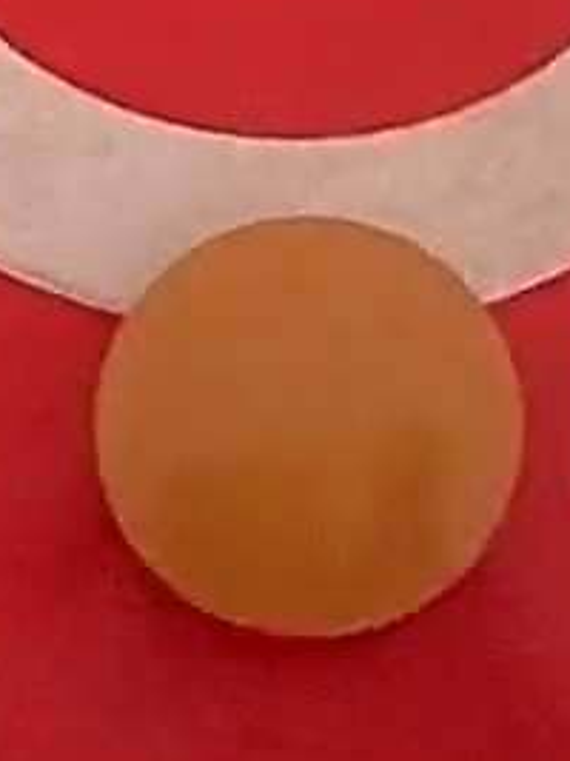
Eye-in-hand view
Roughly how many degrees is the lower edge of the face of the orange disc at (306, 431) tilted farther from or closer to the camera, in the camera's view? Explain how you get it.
Normal (right, down, forward): x=0.06, y=-0.12, z=-0.99
Result: 5 deg closer
